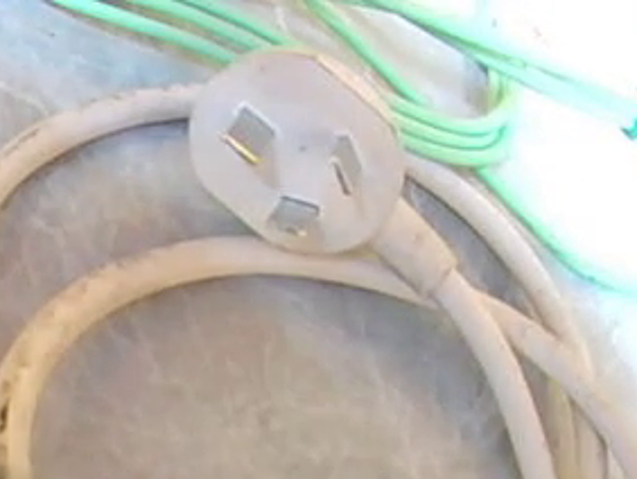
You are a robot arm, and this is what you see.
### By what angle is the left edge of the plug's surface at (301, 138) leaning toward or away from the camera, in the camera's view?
7 deg away.

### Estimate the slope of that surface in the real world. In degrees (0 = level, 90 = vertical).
44 deg.

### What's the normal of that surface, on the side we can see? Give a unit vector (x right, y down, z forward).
(-0.11, 0.12, -0.99)

